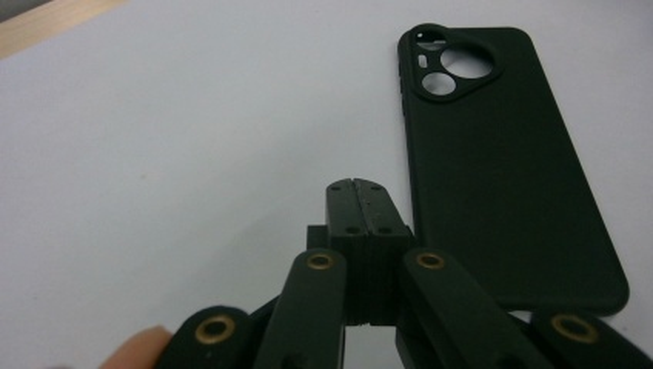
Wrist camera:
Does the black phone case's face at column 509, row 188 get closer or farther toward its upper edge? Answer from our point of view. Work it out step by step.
Normal (right, down, forward): x=-0.05, y=-0.48, z=-0.87
Result: Farther.
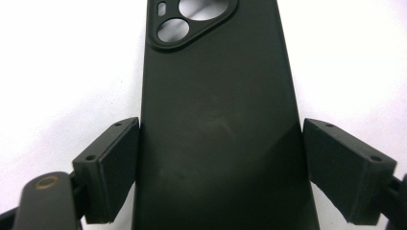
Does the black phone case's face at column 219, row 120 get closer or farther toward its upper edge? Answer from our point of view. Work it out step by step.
Normal (right, down, forward): x=-0.04, y=-0.31, z=-0.95
Result: Farther.
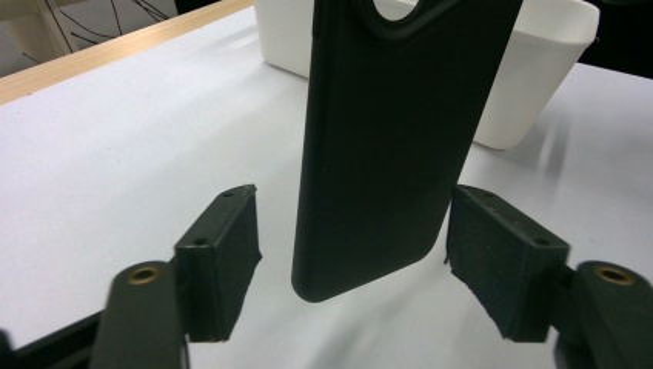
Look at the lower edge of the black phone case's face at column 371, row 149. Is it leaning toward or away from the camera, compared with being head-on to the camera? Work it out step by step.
Normal (right, down, forward): x=0.50, y=0.44, z=-0.75
Result: Away from the camera.
